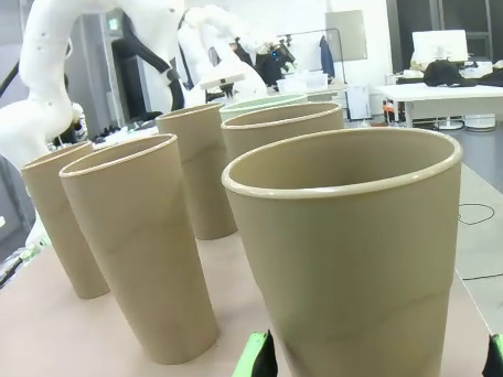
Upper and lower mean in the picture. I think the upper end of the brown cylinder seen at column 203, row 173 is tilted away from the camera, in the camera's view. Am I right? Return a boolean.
false
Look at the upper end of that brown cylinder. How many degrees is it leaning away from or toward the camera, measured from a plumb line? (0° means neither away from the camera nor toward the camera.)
7 deg toward
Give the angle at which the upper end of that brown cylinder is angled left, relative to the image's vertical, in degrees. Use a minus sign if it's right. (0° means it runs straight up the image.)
8
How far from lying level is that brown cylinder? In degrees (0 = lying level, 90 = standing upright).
82 deg
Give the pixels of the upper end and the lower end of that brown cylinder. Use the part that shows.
column 194, row 106 and column 214, row 239
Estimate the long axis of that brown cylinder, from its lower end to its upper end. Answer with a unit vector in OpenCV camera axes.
[-0.10, -0.92, -0.38]
